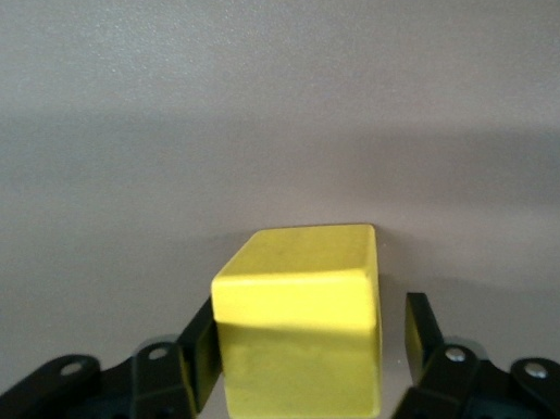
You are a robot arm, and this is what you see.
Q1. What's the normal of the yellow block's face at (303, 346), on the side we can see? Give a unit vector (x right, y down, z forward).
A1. x=-0.20, y=0.29, z=-0.94

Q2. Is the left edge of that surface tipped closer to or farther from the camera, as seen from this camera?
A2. farther

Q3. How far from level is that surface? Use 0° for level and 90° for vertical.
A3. 2°

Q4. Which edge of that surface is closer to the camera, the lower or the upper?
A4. upper

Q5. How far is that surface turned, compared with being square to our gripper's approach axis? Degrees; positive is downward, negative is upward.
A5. 3

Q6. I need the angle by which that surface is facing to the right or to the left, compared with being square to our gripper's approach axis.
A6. left by 3°

